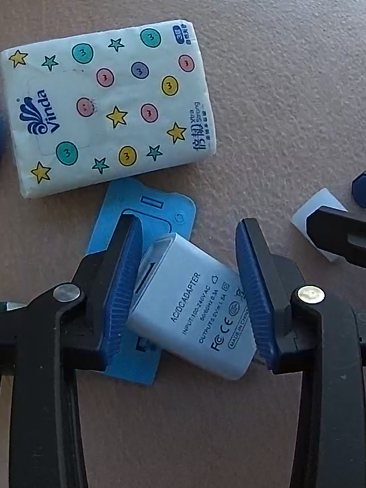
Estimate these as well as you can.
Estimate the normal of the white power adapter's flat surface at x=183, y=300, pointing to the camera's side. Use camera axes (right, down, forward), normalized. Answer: [0.41, -0.04, -0.91]
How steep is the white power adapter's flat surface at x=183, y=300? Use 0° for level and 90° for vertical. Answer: 14 degrees.
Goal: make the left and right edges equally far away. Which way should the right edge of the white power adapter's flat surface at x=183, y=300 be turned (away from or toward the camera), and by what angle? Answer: Turn it 24 degrees toward the camera.
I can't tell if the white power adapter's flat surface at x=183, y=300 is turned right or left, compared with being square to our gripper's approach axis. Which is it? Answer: Right.
